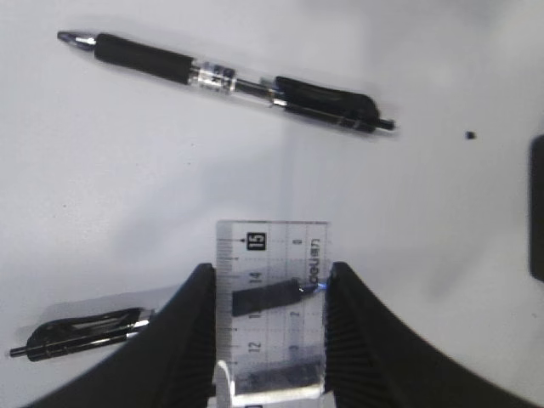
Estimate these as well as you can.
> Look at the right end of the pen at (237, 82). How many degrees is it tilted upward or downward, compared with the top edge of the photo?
Down by 14 degrees.
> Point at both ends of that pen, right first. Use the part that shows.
(396, 122) and (57, 36)
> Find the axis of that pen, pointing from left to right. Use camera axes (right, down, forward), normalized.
(0.97, 0.21, 0.14)
